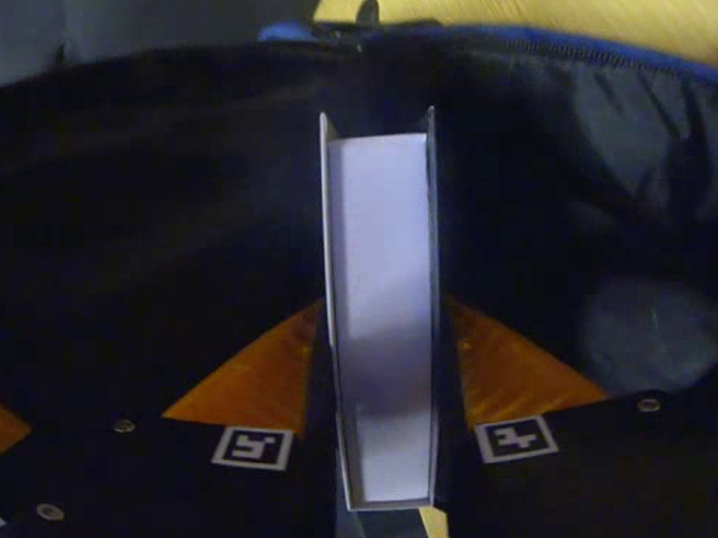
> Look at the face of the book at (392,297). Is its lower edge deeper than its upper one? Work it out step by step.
Normal (right, down, forward): [-0.02, 0.11, -0.99]
Result: yes
